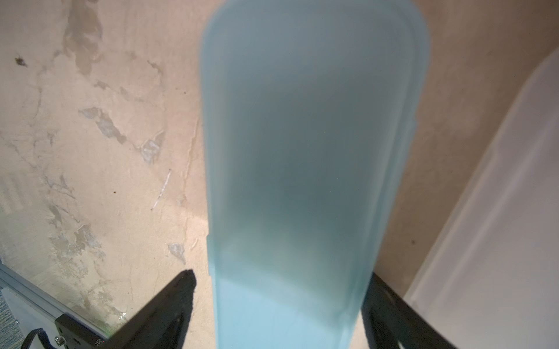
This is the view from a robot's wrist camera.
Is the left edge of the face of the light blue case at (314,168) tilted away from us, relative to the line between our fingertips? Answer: yes
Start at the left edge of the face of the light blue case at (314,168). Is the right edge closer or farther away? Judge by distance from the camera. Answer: closer
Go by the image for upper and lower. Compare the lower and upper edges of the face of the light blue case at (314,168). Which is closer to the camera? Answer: upper
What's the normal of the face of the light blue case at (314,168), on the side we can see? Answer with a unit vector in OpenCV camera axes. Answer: [-0.32, 0.32, -0.89]
